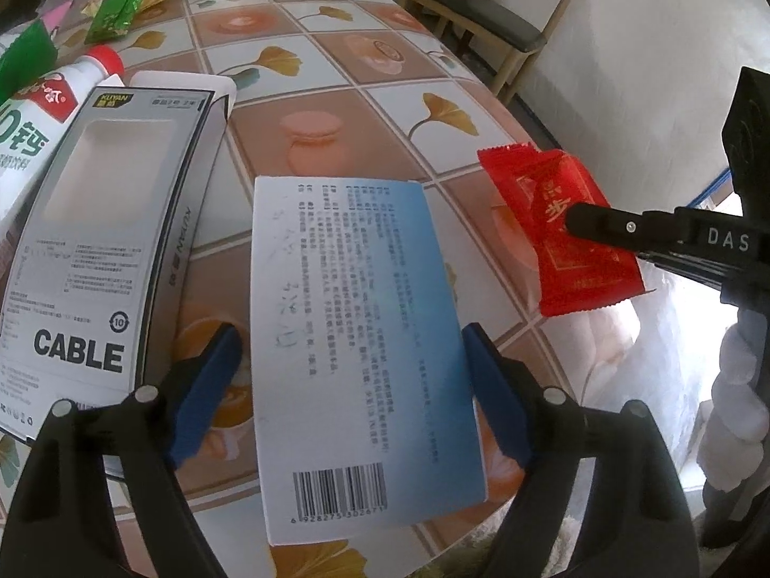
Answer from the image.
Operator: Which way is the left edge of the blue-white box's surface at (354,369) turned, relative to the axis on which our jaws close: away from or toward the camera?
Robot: Toward
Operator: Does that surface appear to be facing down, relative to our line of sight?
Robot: No
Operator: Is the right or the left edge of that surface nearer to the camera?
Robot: Left
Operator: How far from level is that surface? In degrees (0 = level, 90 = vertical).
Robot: 2°
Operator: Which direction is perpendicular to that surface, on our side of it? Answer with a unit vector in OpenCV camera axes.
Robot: (0.27, -0.39, -0.88)
